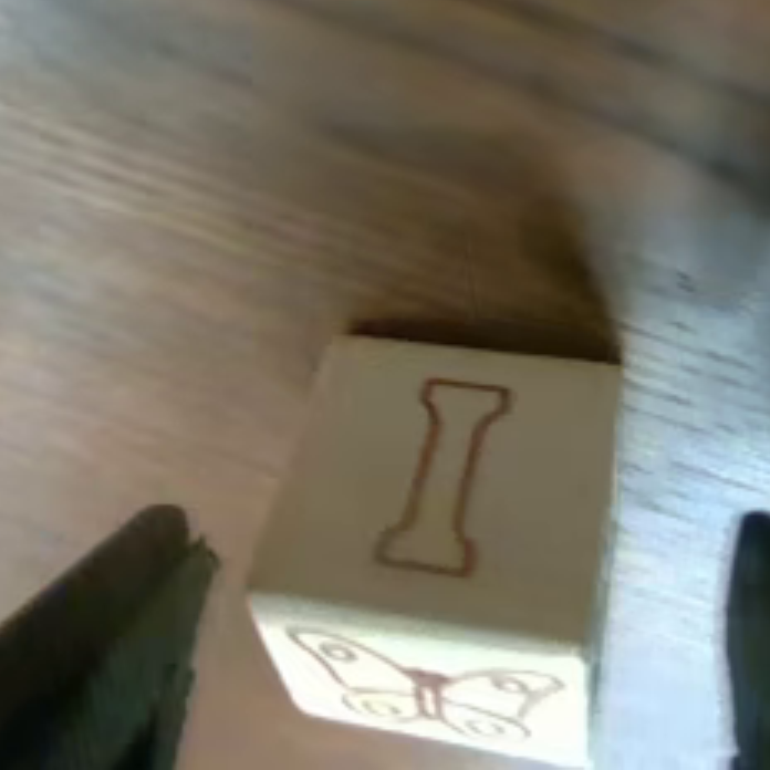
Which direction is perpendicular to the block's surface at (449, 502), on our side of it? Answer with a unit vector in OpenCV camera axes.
x=-0.11, y=-0.59, z=-0.80
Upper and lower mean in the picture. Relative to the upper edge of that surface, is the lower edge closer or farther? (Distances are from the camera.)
Closer.
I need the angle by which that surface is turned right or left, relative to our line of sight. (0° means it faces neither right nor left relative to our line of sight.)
Left by 4 deg.
